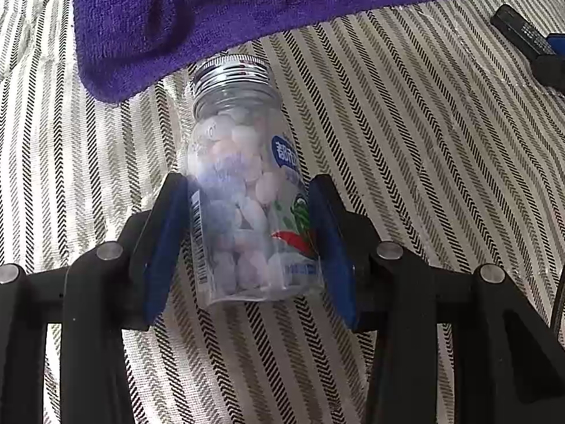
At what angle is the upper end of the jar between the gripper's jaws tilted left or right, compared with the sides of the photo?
7 degrees left
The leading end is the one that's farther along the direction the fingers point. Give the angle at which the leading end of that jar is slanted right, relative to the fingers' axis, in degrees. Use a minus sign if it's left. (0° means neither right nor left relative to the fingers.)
-7
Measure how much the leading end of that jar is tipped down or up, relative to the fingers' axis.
36 degrees up
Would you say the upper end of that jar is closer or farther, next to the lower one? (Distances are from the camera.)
farther
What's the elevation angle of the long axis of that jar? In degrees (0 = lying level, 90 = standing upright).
7 degrees
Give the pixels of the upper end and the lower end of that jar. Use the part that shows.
231,54 and 260,301
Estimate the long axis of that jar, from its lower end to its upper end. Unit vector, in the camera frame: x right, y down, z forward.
[-0.15, -0.93, 0.32]
